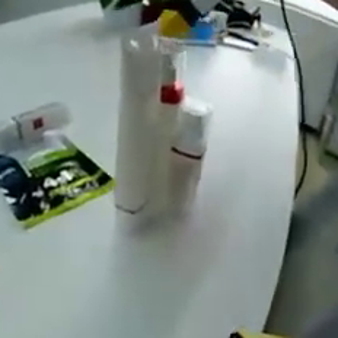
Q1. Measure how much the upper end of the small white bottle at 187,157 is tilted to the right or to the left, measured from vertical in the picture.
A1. 10° right.

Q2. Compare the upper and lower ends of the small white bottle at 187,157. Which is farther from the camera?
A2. Lower.

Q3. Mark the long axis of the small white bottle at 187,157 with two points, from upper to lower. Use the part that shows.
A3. 195,99 and 176,215

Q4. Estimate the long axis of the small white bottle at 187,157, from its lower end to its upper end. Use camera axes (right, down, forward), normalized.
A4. (0.13, -0.84, -0.53)

